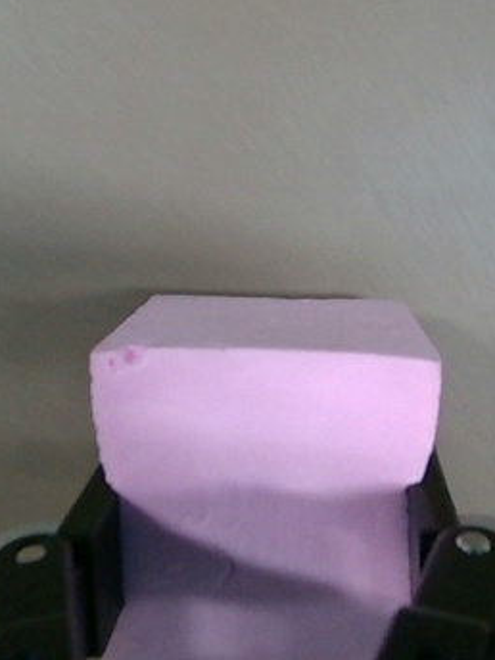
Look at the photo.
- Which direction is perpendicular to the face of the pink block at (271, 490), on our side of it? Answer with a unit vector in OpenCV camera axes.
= x=-0.10, y=0.31, z=-0.95
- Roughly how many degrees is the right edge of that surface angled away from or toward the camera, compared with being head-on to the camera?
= Toward by 4 degrees
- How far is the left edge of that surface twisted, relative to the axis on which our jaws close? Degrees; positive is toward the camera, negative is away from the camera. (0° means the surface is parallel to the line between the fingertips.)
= -1
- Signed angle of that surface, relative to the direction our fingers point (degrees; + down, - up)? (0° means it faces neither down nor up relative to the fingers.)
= 2
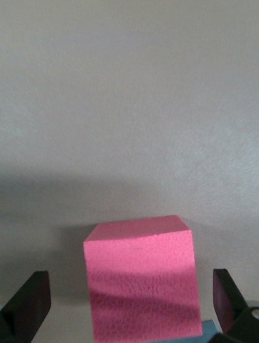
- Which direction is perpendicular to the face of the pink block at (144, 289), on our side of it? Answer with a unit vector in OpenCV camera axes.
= x=-0.04, y=-0.08, z=-1.00
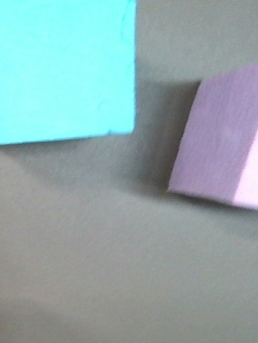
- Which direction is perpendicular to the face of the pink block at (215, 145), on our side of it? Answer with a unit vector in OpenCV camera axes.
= x=-0.90, y=-0.17, z=-0.39
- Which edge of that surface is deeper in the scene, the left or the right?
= Left
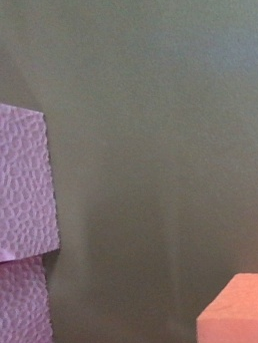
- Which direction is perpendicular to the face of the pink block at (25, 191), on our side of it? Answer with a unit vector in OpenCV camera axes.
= x=0.87, y=-0.05, z=-0.48
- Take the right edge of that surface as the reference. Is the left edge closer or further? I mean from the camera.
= Closer
